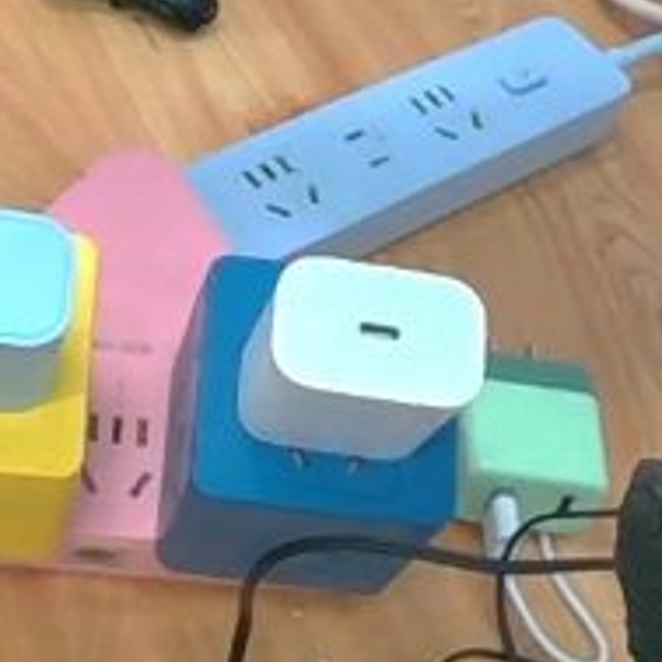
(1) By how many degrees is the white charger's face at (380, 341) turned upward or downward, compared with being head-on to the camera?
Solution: 23° up
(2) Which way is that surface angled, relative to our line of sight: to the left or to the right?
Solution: right
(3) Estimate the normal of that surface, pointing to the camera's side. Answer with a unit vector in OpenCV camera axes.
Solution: [0.24, -0.38, -0.90]
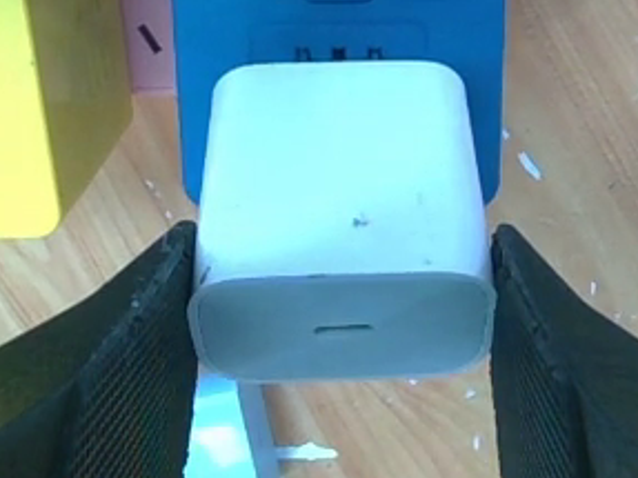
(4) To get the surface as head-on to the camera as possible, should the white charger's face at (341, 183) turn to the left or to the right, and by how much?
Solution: turn it 3° right
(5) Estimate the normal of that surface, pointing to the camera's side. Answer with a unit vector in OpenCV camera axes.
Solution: [-0.06, -0.62, -0.78]
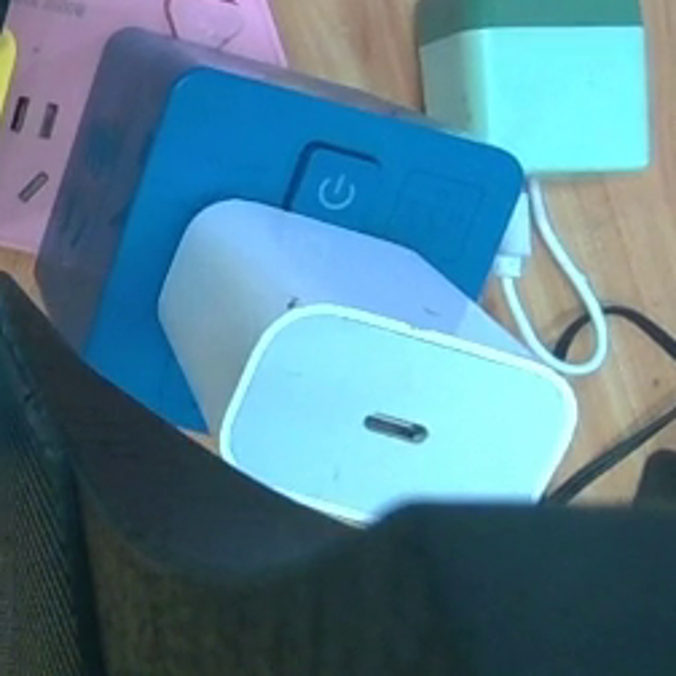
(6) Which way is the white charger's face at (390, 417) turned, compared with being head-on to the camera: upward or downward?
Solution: down
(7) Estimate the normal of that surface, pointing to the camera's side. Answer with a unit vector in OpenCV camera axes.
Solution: [0.33, 0.40, -0.85]
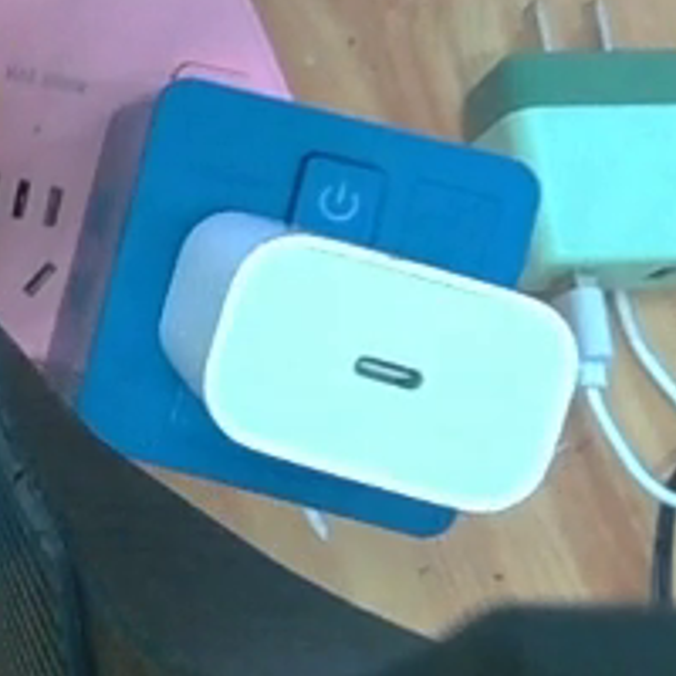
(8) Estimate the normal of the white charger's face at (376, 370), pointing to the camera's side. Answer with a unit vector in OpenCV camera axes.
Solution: [0.26, 0.14, -0.95]
